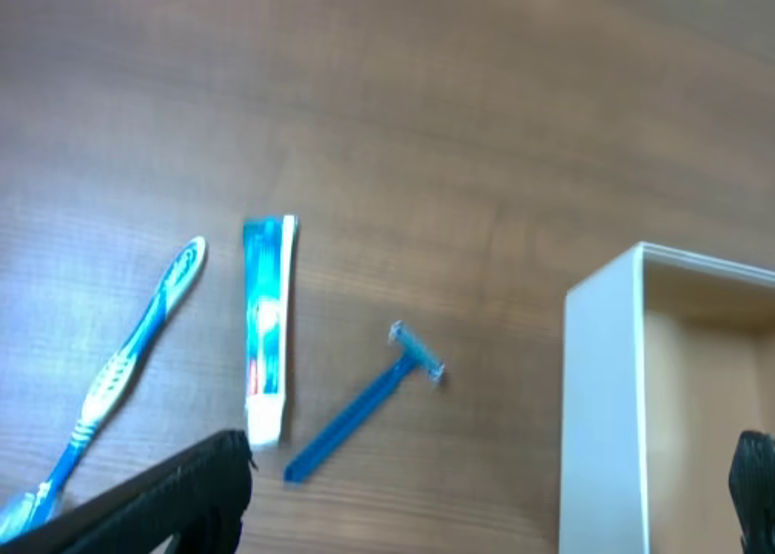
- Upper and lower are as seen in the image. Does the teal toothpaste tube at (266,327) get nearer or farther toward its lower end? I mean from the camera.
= nearer
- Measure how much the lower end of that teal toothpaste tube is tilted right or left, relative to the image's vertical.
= left by 3 degrees
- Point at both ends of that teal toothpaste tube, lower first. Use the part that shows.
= (260,446) and (272,214)
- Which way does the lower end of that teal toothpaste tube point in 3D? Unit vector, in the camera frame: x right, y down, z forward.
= x=0.05, y=0.91, z=-0.42
